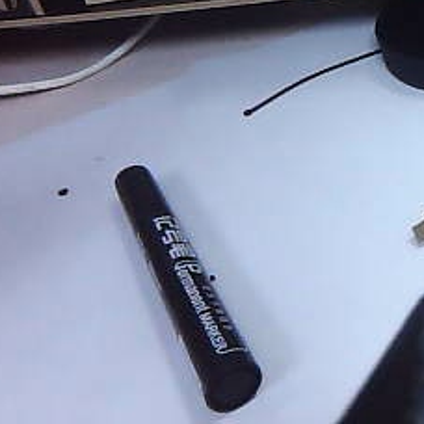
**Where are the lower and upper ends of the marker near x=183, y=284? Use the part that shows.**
x=240, y=405 and x=128, y=167

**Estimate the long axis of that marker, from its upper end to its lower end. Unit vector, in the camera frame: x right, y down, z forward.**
(0.31, 0.52, -0.80)

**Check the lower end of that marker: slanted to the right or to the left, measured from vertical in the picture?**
Right.

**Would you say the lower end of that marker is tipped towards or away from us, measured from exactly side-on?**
Towards.

